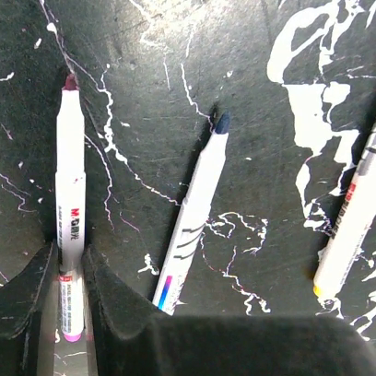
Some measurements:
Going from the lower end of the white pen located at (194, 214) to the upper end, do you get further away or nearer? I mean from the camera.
nearer
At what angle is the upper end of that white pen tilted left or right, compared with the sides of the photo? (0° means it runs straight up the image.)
18° right
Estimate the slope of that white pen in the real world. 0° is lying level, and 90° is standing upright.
3°
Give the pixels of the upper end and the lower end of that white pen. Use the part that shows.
(227, 113) and (161, 311)
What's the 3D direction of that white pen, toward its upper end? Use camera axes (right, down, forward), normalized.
x=0.23, y=-0.82, z=-0.53
